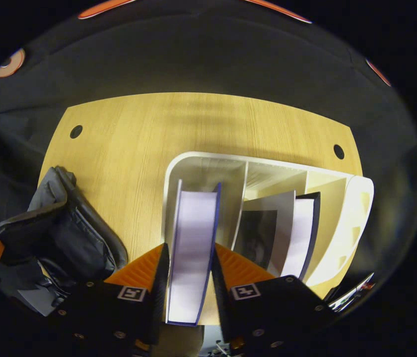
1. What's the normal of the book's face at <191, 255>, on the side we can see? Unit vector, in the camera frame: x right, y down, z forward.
x=0.14, y=-0.21, z=-0.97
